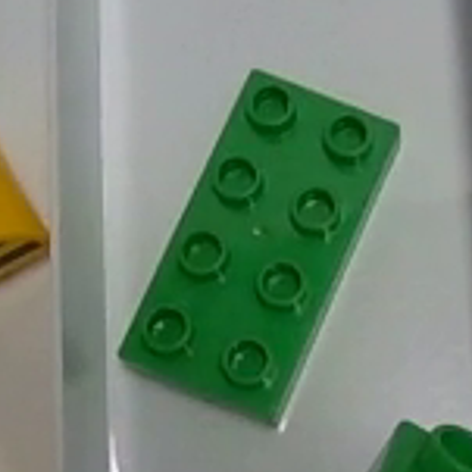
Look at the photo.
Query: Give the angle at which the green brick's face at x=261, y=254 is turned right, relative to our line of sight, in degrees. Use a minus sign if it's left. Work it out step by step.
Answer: Normal (right, down, forward): (-0.13, -0.34, -0.93)
Result: -7
